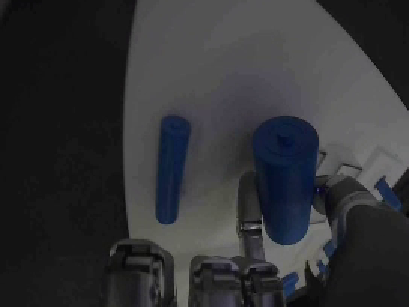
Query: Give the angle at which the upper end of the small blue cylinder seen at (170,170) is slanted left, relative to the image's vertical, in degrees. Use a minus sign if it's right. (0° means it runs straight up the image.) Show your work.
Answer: Ends: upper (177,116); lower (166,223)
Result: -6
